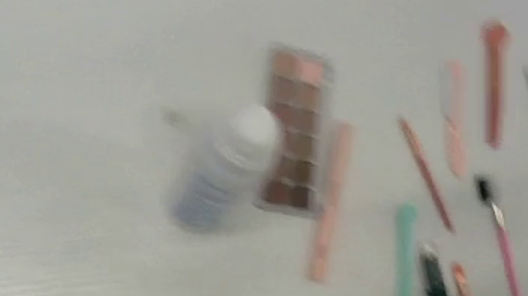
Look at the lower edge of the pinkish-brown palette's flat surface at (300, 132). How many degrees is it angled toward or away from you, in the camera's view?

23 degrees toward.

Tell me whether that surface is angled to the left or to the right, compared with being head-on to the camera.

Right.

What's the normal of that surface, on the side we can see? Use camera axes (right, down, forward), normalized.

[0.33, -0.34, -0.88]

